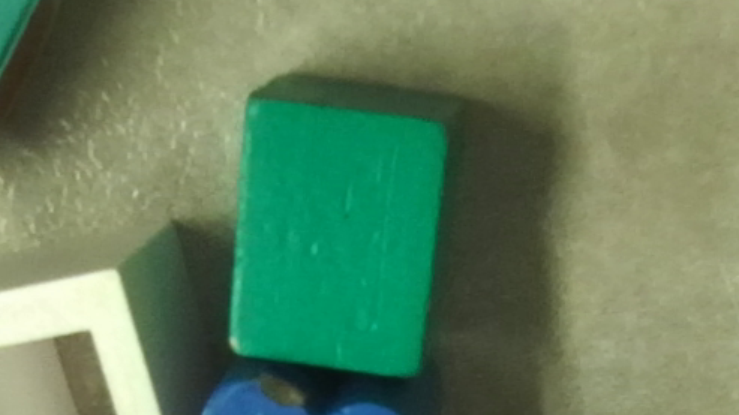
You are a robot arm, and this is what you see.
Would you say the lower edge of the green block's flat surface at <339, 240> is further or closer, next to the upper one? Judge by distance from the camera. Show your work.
Normal (right, down, forward): (-0.13, 0.16, -0.98)
Result: Further.
